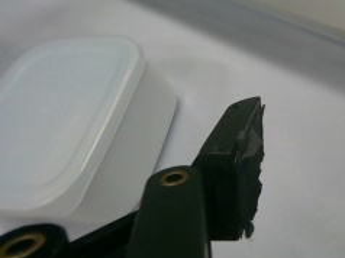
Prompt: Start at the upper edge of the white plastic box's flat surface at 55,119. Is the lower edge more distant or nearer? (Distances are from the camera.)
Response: Nearer.

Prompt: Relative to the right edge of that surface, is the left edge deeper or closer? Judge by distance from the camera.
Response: Deeper.

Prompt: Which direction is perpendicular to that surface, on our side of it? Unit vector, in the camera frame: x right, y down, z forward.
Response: (-0.52, -0.44, -0.73)

